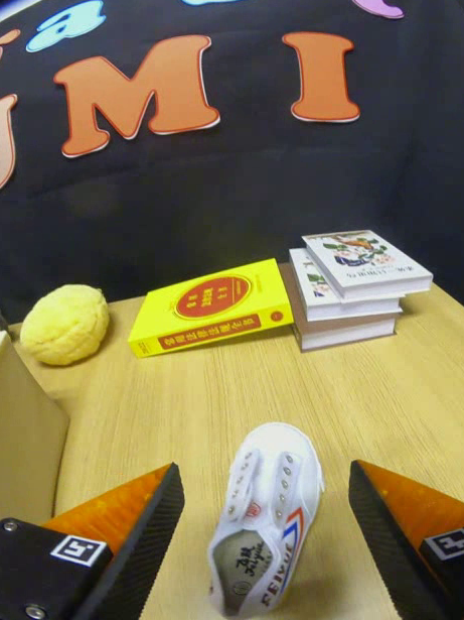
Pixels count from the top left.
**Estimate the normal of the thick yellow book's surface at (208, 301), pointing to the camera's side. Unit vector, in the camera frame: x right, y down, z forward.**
[-0.30, -0.78, -0.55]

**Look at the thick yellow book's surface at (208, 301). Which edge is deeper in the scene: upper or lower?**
upper

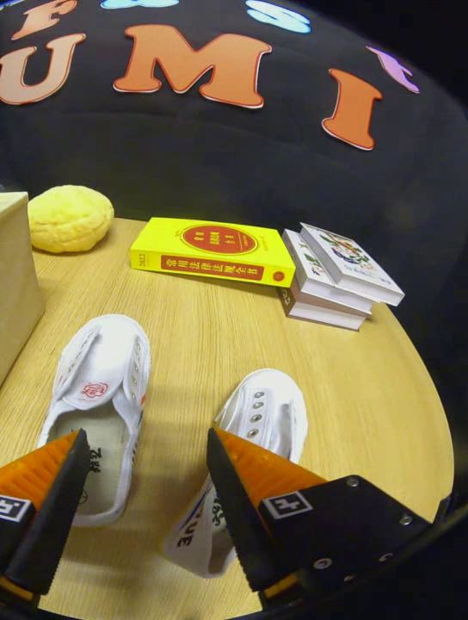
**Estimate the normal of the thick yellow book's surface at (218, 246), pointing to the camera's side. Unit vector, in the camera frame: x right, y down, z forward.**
[0.17, -0.74, -0.65]

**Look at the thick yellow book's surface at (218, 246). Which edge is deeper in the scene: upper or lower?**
upper

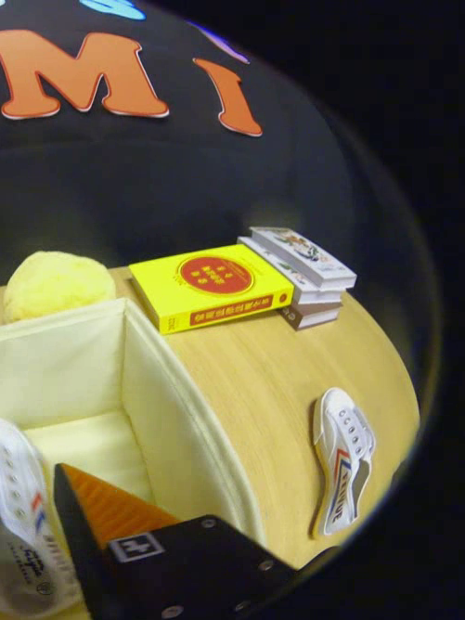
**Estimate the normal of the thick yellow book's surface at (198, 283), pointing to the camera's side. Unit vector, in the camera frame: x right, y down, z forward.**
[0.14, -0.75, -0.64]

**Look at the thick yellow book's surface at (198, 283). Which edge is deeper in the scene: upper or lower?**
upper

